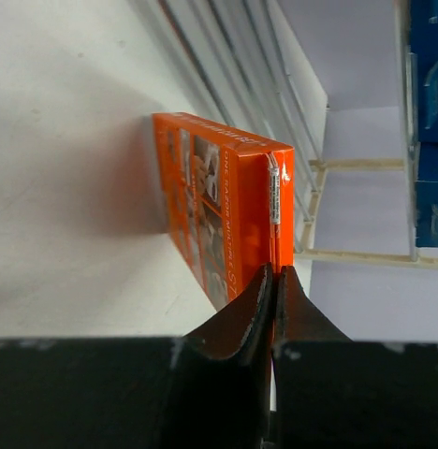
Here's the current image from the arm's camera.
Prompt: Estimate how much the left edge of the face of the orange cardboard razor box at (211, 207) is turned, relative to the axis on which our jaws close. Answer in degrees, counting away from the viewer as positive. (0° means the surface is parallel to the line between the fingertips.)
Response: 60

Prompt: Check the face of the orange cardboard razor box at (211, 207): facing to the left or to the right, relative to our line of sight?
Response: to the left

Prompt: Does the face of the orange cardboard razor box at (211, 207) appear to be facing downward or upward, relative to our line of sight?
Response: downward

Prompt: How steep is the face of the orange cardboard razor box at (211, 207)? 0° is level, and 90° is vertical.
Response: 50°

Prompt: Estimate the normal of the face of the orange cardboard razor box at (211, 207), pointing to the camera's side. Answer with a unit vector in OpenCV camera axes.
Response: x=-0.95, y=0.15, z=-0.28

